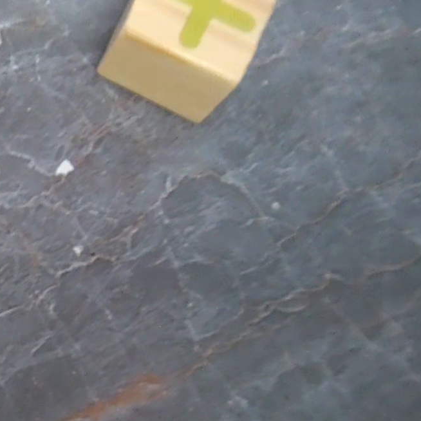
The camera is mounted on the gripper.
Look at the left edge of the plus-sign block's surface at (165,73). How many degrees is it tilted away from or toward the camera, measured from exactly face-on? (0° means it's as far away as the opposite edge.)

Away by 16 degrees

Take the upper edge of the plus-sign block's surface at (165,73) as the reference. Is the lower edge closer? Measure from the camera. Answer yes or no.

No

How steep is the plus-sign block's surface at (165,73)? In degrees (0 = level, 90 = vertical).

88 degrees

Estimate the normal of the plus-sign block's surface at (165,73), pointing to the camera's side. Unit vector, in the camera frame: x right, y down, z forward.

(-0.21, 0.74, -0.64)

